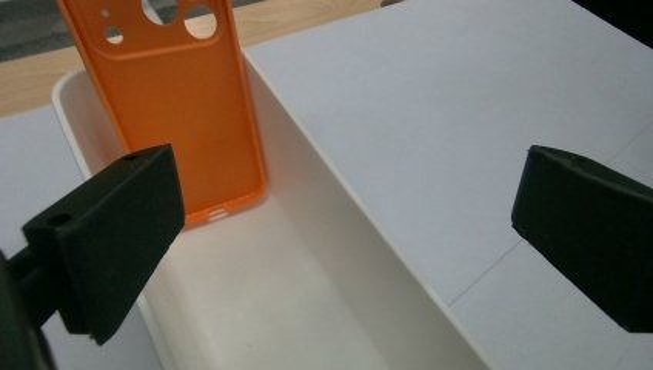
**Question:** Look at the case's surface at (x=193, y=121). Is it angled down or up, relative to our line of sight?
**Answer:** Down.

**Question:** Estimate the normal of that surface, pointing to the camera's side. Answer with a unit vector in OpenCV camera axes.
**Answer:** x=0.41, y=0.48, z=-0.78

